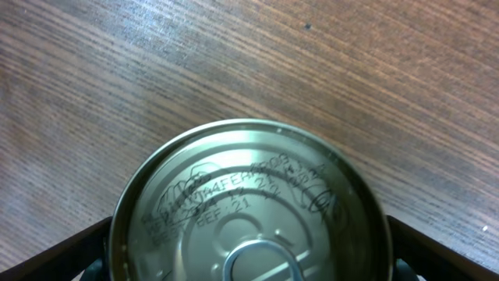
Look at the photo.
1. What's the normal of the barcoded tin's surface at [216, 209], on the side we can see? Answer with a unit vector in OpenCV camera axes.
[-0.09, -0.06, -0.99]
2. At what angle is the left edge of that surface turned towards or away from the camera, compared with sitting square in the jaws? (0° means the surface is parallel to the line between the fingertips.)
away by 5 deg
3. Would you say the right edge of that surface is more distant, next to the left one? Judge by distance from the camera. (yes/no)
no
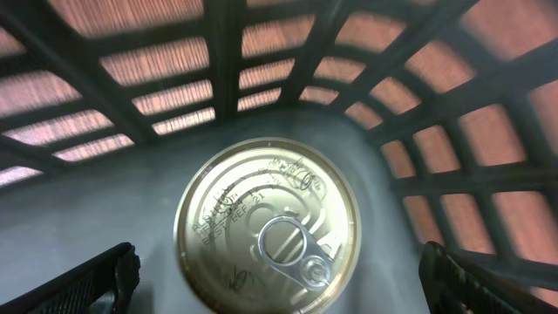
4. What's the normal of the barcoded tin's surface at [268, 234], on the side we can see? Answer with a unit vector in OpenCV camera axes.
[0.19, -0.16, -0.97]
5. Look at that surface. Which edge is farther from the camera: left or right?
right
